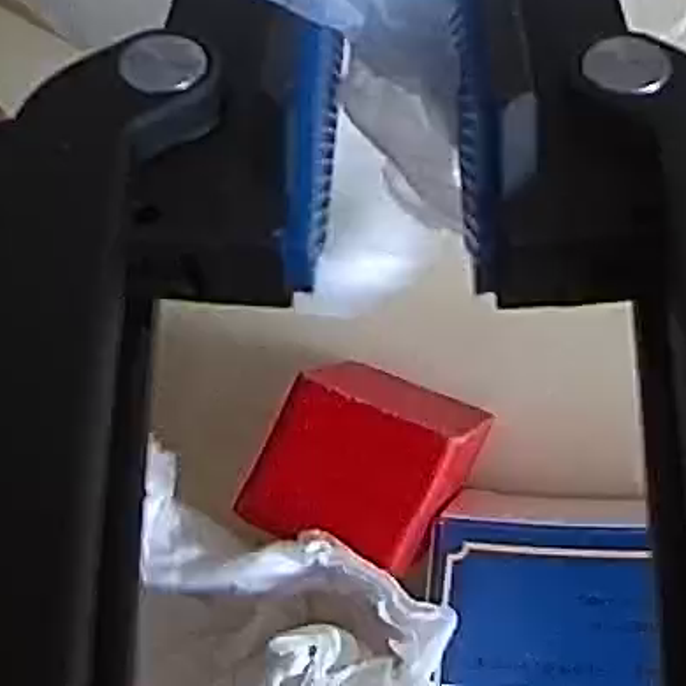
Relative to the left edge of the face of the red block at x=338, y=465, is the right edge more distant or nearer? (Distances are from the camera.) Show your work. Normal (right, down, forward): [-0.30, 0.10, -0.95]
Result: Nearer
